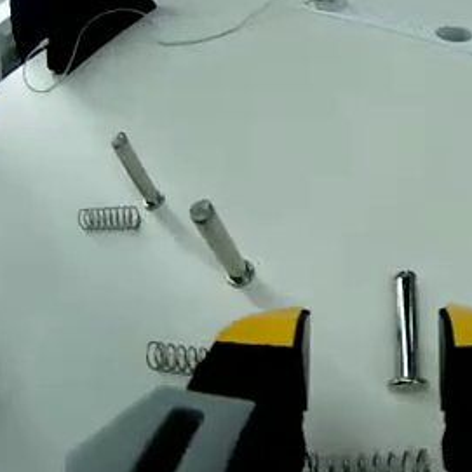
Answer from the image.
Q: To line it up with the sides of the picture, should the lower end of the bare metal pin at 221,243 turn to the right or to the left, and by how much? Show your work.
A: Ends: lower 247,284; upper 196,202
Result: turn it left by 32°
